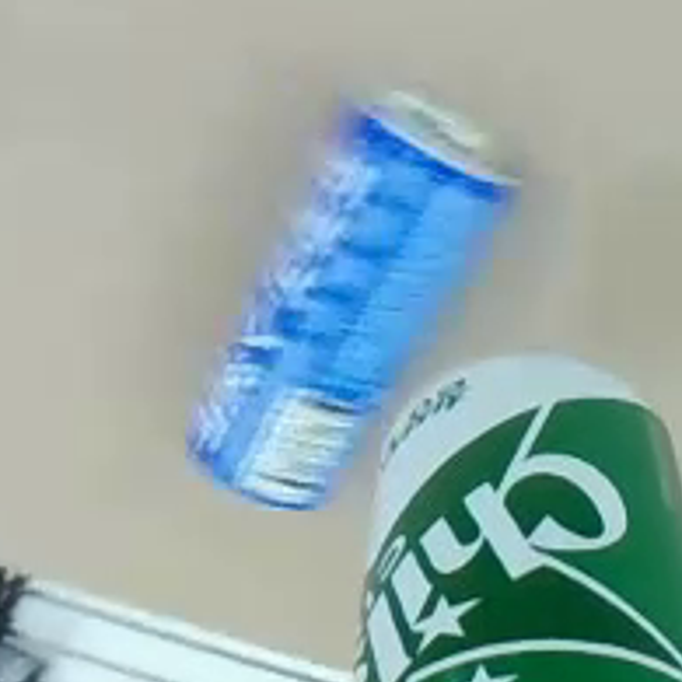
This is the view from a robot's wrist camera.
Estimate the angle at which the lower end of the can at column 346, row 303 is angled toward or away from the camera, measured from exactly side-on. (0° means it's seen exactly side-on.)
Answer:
Away by 19 deg
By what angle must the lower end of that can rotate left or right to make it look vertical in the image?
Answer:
Turn it right by 29 deg
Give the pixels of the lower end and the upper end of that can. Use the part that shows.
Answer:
column 241, row 493 and column 455, row 116
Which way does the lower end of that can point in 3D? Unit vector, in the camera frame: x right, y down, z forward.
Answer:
(-0.46, 0.82, 0.34)
